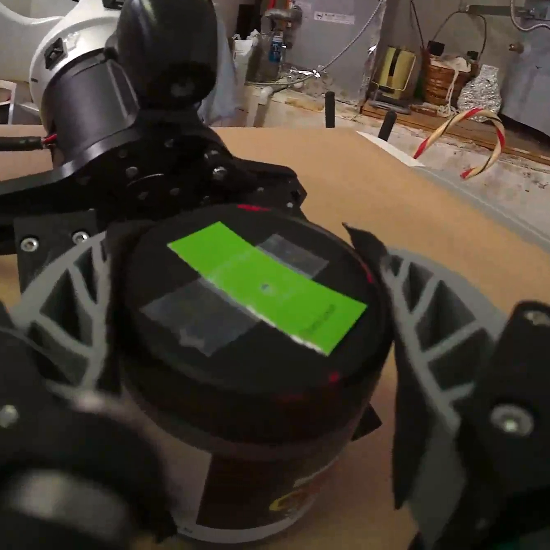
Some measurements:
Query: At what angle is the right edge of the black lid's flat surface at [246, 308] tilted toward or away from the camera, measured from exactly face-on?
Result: Away by 6 degrees.
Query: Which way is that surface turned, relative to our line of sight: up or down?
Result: Up.
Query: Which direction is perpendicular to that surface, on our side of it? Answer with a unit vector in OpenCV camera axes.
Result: x=0.12, y=-0.74, z=-0.66
